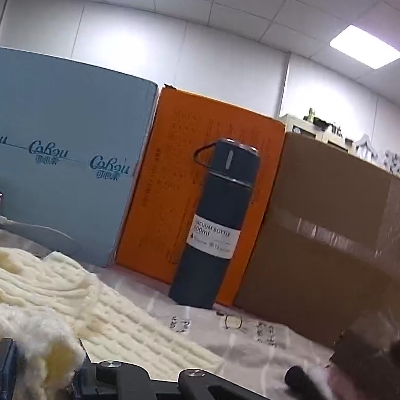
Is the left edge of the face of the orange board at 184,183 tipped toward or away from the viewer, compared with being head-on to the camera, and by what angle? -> 7° away.
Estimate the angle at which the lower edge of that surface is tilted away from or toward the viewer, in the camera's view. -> 2° toward.
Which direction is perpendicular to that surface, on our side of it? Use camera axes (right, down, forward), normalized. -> x=-0.08, y=0.00, z=-1.00
